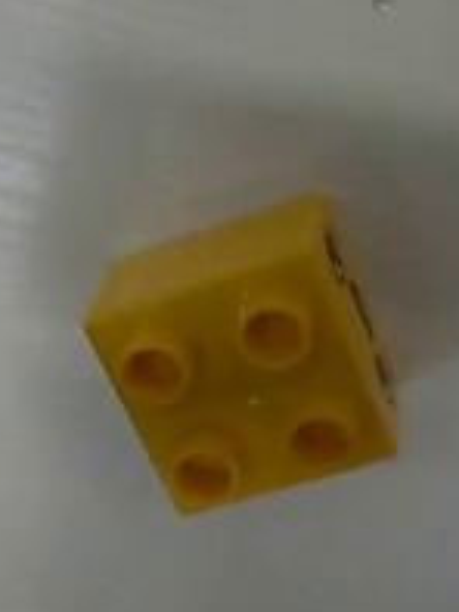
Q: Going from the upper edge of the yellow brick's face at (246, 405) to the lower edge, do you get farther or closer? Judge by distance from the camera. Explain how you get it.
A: Normal (right, down, forward): [-0.12, 0.40, -0.91]
Result: farther
